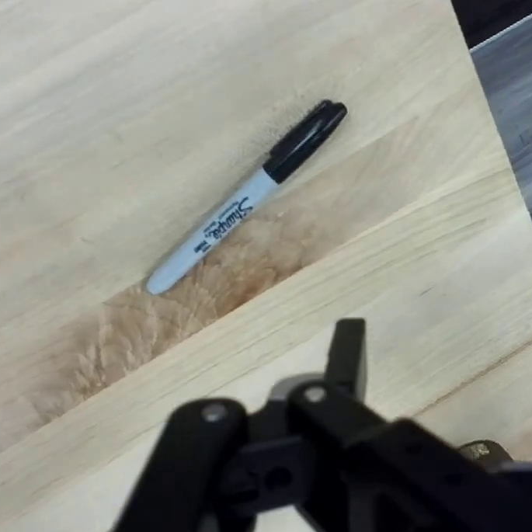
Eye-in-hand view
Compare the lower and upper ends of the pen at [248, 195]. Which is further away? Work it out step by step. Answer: Ends: upper [340, 101]; lower [151, 294]
Axis, lower to upper (right, down, forward): [0.67, -0.70, -0.24]
Result: lower
